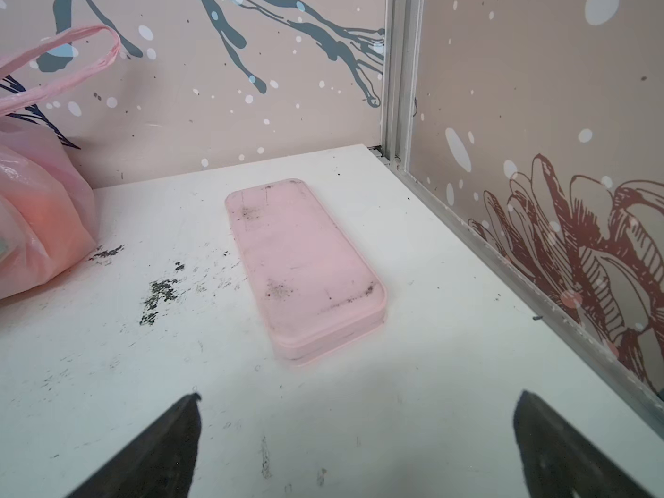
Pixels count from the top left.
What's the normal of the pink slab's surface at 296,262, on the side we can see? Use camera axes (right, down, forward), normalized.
[-0.05, -0.76, -0.64]
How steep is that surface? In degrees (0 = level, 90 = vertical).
0°
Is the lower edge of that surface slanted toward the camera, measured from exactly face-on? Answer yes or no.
yes
